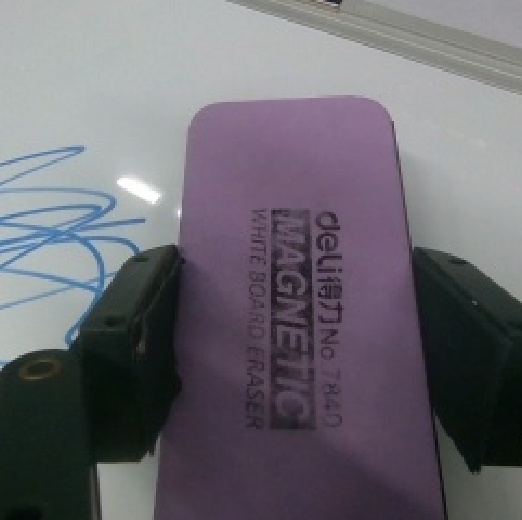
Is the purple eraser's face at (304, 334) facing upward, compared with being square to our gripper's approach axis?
Yes.
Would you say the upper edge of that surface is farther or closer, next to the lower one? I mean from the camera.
Farther.
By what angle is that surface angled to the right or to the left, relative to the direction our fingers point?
6° left.
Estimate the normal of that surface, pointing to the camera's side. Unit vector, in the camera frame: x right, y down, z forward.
(-0.05, -0.36, -0.93)
